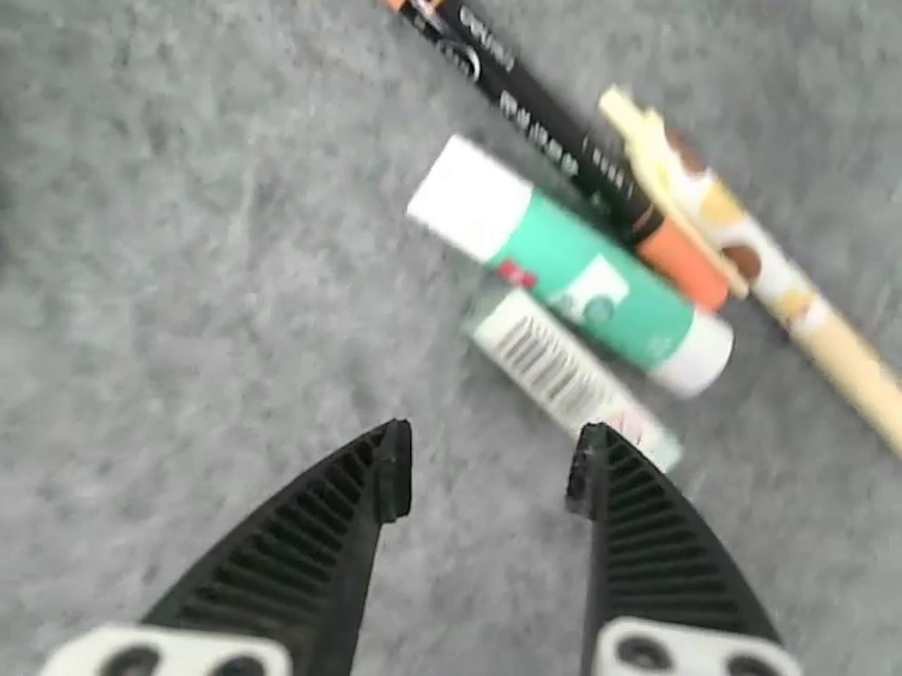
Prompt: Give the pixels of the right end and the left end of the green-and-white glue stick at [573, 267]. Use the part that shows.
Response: [720, 372] and [432, 166]

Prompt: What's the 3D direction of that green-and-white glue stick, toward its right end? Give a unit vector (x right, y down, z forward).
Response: x=0.82, y=0.53, z=0.20

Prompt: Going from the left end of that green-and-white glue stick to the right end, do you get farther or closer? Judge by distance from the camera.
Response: Farther.

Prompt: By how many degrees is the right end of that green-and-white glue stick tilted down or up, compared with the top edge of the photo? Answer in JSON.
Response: {"direction": "down", "degrees": 36}

